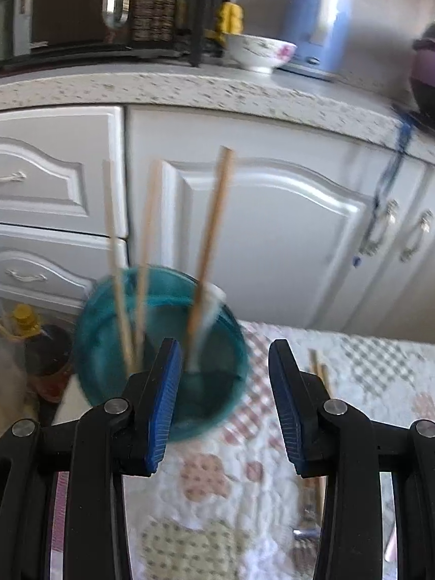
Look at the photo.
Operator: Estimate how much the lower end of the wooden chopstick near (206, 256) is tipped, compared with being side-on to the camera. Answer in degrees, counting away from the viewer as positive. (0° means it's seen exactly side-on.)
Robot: 17
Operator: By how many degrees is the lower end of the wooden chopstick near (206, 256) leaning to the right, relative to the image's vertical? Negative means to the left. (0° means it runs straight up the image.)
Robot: -12
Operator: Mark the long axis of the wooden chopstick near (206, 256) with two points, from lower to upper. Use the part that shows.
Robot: (185, 365) and (230, 148)
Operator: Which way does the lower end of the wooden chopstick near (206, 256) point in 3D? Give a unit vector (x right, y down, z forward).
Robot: (-0.20, 0.92, 0.35)
